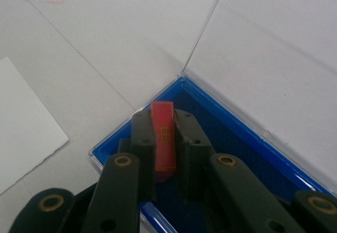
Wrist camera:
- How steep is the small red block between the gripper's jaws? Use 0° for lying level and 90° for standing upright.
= 3°
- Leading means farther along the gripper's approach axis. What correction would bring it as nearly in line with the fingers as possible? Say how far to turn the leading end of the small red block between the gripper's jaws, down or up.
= turn it down by 45°
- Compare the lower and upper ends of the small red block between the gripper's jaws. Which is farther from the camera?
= the upper end
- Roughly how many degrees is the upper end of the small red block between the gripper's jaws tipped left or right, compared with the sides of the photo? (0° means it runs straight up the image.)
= left by 3°
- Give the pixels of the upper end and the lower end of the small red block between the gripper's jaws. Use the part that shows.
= [162, 101] and [167, 181]
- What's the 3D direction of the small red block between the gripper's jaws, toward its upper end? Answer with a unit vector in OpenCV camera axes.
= [-0.06, -0.89, 0.46]
